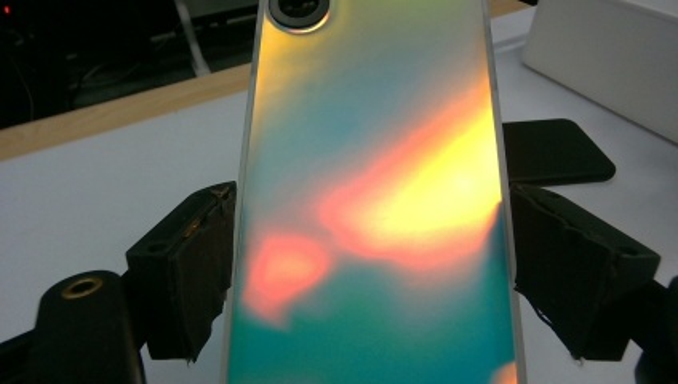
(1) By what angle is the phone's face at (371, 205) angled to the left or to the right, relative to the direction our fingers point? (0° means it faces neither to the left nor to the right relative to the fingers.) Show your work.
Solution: Normal (right, down, forward): [-0.01, -0.17, -0.99]
Fingers: [0.00, -0.30, 0.95]
Result: 1° to the left.
